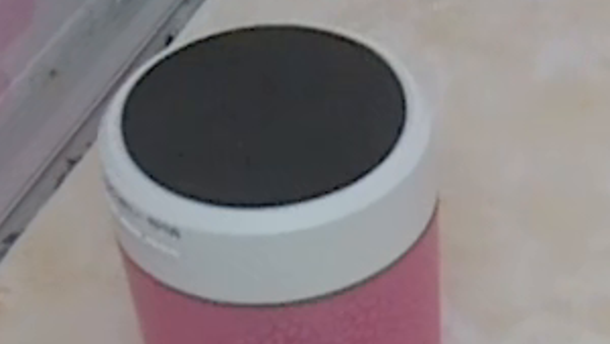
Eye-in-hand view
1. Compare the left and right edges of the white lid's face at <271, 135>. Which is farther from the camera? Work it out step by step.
Normal (right, down, forward): (-0.08, -0.78, -0.62)
Result: left
